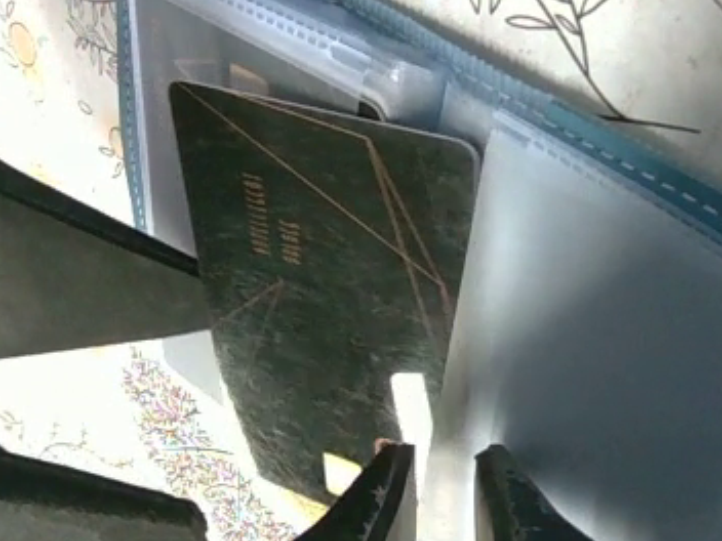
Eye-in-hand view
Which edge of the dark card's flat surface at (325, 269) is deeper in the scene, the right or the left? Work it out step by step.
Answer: Normal (right, down, forward): [-0.54, 0.49, -0.69]
Result: Left
